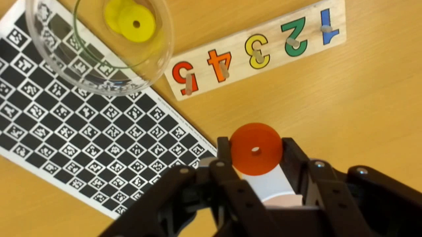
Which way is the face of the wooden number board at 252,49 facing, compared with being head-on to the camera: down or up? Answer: Down.
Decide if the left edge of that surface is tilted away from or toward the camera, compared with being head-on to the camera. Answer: Toward.
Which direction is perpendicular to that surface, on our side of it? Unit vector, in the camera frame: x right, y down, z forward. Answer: (0.10, 0.49, -0.87)
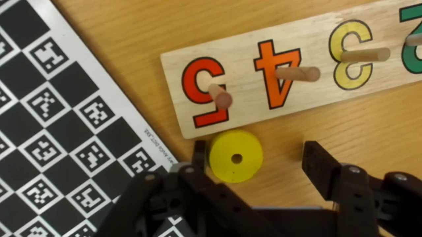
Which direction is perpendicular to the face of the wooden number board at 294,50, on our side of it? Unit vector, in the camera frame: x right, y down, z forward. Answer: (0.08, 0.23, -0.97)
